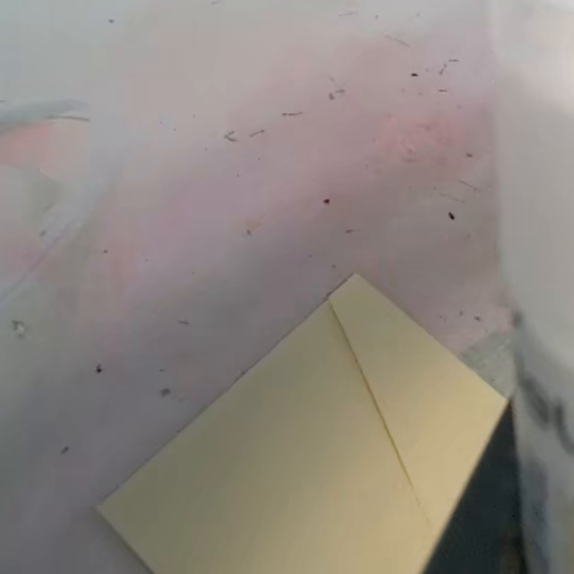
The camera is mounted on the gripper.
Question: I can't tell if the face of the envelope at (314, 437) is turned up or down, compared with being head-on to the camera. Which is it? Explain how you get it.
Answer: Normal (right, down, forward): (-0.08, -0.55, -0.83)
Result: Up

